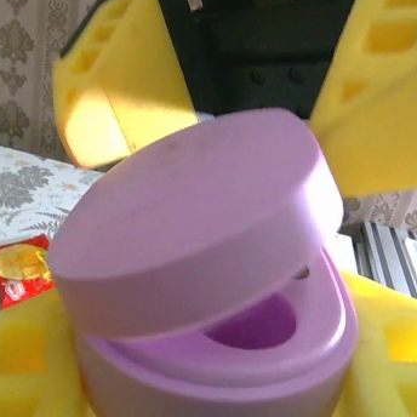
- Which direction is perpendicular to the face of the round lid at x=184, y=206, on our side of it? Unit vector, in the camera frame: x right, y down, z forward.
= [-0.33, -0.82, -0.47]
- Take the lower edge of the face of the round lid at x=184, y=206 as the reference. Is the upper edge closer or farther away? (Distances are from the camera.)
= Farther away.
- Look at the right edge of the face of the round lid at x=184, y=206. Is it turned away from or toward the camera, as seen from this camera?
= Toward.
